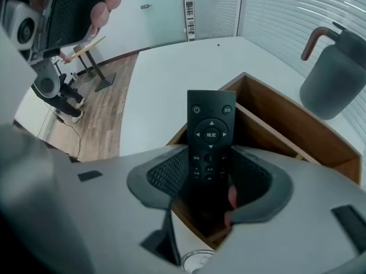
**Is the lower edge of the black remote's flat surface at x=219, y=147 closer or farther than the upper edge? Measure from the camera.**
Farther

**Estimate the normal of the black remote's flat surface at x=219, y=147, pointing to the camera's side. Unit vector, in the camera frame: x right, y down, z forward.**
x=-0.27, y=0.40, z=-0.88

